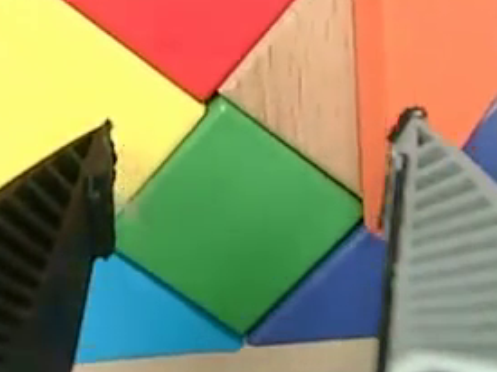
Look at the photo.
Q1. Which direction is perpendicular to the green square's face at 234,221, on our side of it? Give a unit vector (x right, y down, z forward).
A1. (0.09, 0.50, -0.86)

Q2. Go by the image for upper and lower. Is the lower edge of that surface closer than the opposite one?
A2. No

